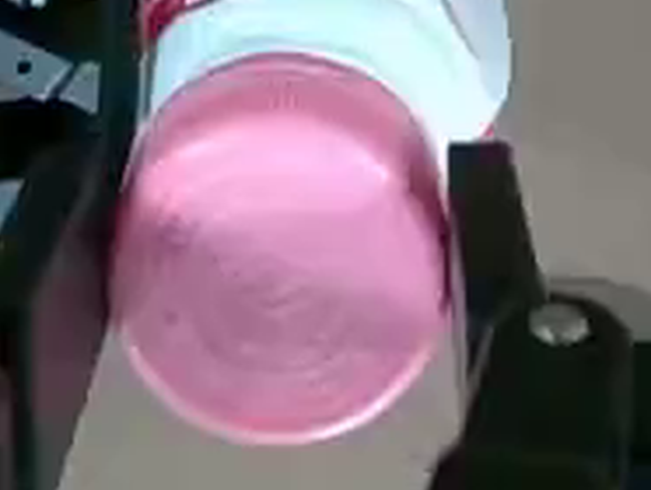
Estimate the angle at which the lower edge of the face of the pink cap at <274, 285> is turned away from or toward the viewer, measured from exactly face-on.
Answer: away by 20°
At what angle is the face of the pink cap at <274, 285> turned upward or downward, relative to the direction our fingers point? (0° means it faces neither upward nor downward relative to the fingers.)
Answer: up by 10°
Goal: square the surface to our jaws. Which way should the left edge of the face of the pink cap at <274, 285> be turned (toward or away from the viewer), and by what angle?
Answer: turn it toward the viewer by 1°
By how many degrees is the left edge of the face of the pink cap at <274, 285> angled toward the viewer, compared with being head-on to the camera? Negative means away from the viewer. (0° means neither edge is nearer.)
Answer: -5
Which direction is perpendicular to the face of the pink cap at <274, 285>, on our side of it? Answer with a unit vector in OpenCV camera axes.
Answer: (-0.04, 0.31, -0.95)
